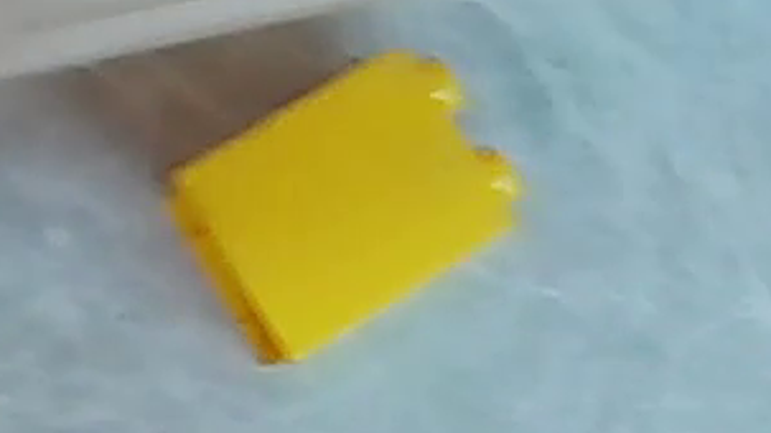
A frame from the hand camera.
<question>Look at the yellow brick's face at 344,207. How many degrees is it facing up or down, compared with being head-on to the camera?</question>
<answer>Up by 6°.</answer>
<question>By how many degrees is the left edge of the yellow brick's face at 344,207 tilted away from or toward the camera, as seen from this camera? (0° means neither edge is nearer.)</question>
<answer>Toward by 9°.</answer>
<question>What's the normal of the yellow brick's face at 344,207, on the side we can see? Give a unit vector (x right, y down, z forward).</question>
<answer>[0.18, -0.10, -0.98]</answer>
